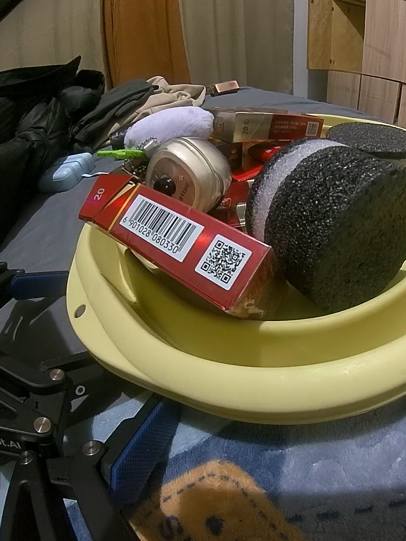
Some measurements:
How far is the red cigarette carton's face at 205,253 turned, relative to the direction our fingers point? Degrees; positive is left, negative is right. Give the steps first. Normal (right, down, forward): [-0.30, -0.25, -0.92]
Fingers: [0.32, -0.11, 0.94]
Result: -1
